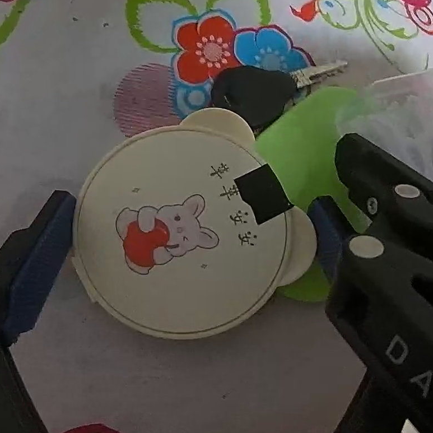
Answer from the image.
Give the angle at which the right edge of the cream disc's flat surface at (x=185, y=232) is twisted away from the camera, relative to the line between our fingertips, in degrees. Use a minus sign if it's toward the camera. -3
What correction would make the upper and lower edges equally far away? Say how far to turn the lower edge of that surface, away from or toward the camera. Turn it 3° away from the camera.
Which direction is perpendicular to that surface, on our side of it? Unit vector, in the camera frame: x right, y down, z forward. x=0.03, y=-0.10, z=-0.99
